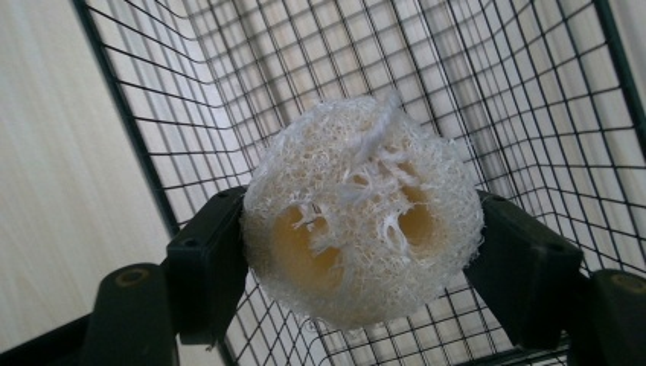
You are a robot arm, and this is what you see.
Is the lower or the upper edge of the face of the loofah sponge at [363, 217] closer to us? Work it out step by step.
Normal (right, down, forward): (-0.06, 0.28, -0.96)
Result: The upper edge
